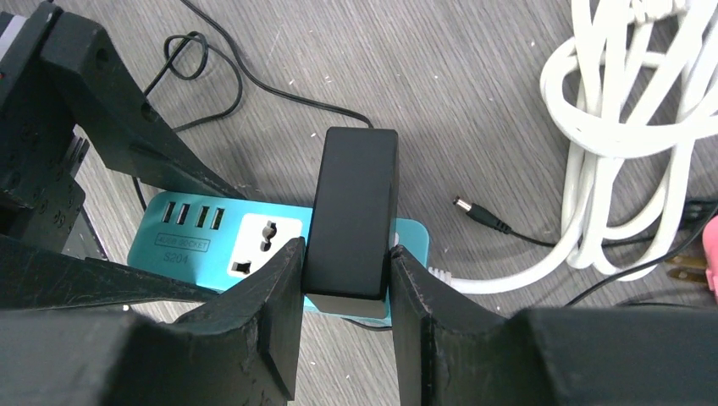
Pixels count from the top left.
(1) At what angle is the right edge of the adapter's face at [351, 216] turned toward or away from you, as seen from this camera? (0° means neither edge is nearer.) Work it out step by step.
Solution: Normal (right, down, forward): [-0.10, -0.35, -0.93]
Result: 7° toward
